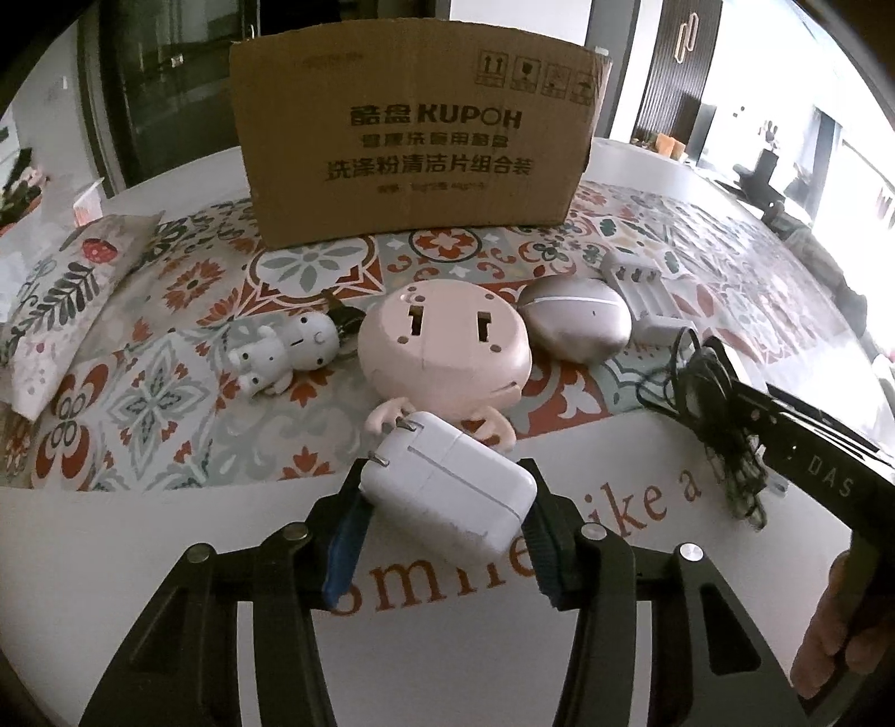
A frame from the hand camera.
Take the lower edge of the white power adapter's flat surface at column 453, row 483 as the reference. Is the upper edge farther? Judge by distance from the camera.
Yes.
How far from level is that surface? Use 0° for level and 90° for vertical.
2 degrees.
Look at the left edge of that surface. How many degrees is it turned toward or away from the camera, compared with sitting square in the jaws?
3 degrees toward the camera.
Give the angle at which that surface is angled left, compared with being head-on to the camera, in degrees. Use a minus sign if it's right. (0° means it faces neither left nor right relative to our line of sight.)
-5
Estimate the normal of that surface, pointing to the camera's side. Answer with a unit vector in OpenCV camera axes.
[0.07, -0.64, -0.76]
